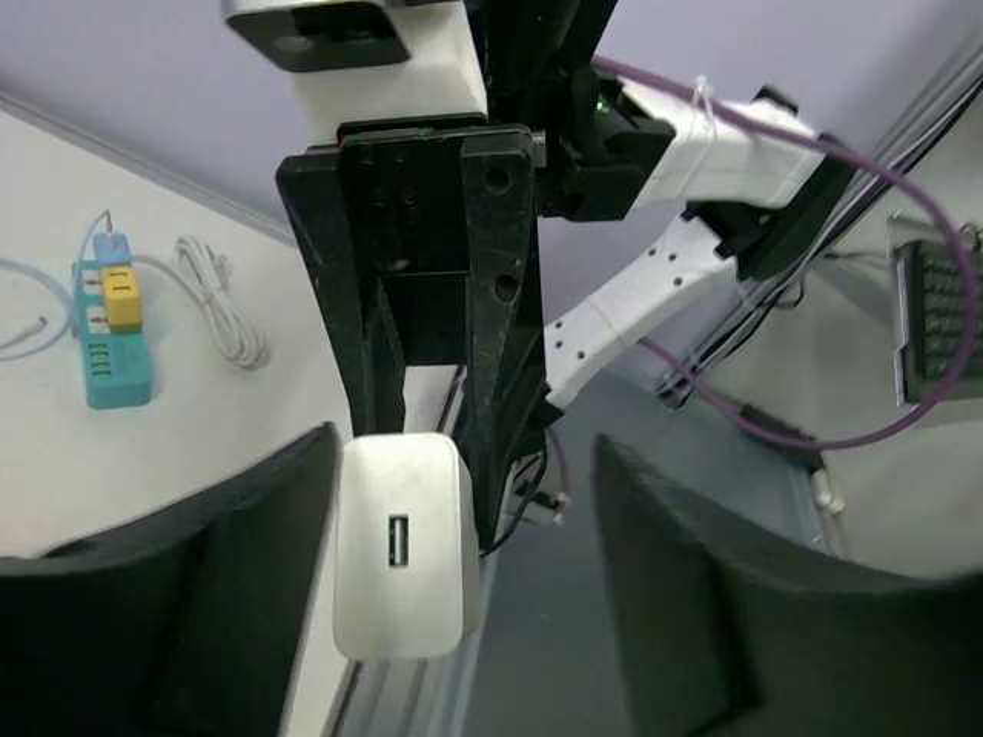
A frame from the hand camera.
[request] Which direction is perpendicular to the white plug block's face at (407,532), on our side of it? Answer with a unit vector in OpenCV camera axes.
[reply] x=-0.04, y=-0.38, z=-0.93
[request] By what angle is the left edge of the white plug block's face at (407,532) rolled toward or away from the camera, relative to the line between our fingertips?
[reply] away by 2 degrees
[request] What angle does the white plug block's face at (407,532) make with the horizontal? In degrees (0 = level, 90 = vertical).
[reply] 34 degrees
